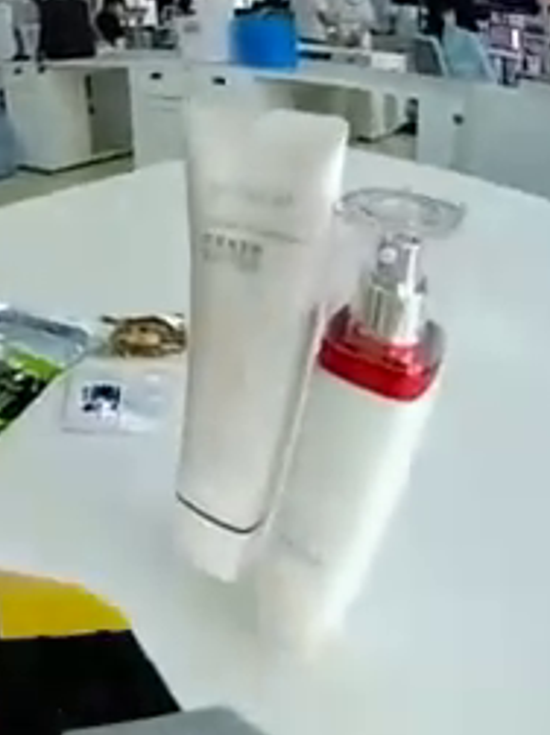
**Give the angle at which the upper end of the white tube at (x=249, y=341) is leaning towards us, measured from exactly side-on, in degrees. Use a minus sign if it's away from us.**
27

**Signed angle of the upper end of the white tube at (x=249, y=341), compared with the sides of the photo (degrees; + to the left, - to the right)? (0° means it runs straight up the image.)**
-6

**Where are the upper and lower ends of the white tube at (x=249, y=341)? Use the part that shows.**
(x=257, y=105) and (x=207, y=574)

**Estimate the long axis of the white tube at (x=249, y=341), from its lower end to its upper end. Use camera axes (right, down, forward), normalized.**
x=0.12, y=-0.89, z=-0.43

